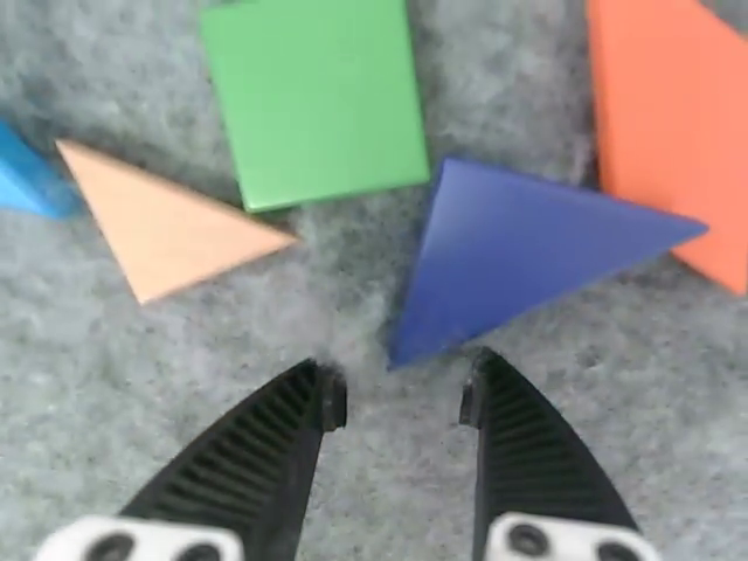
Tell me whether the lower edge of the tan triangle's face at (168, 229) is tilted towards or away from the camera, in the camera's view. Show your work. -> Normal (right, down, forward): (-0.01, 0.33, -0.94)
Result: away
